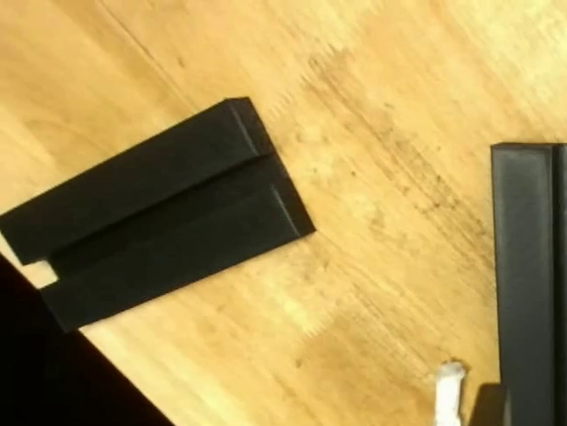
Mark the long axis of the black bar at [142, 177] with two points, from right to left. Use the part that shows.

[260, 117] and [6, 246]

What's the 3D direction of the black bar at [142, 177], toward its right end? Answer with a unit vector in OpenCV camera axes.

(0.73, -0.37, -0.58)

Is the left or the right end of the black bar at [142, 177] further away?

left

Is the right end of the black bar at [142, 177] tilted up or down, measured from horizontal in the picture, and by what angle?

up by 27 deg

